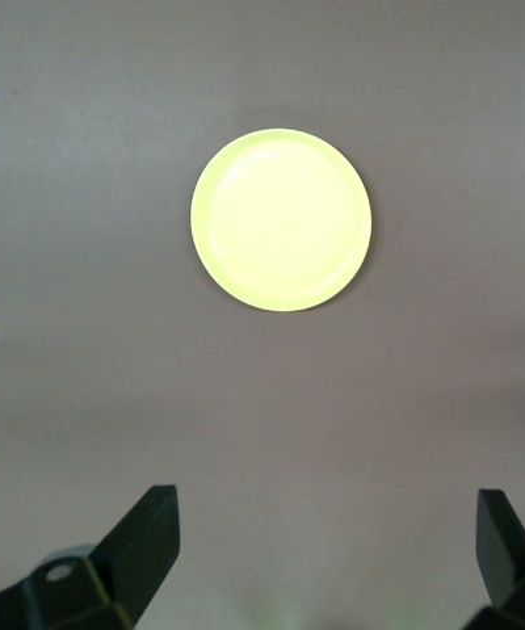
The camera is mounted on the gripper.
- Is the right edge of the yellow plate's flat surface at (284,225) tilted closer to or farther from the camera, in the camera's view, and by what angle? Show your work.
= Normal (right, down, forward): (-0.17, 0.21, -0.96)
Result: closer by 8°
